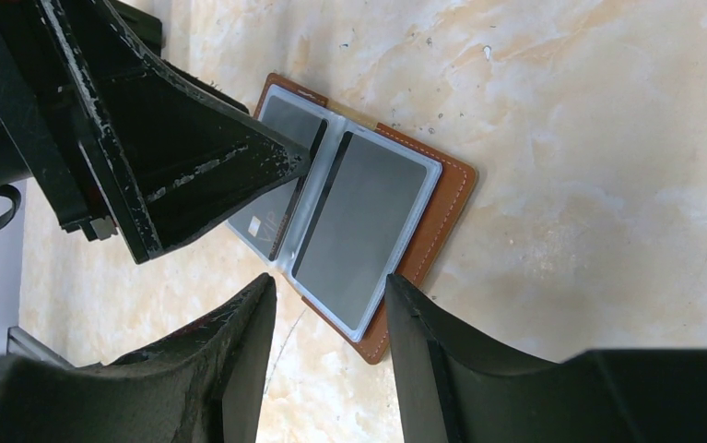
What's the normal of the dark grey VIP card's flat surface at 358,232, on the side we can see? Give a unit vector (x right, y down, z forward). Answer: [-0.63, -0.03, -0.78]
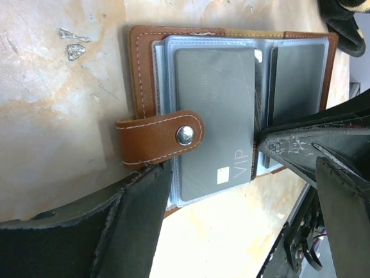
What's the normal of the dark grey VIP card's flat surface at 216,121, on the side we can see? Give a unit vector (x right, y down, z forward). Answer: [0.47, 0.32, -0.82]
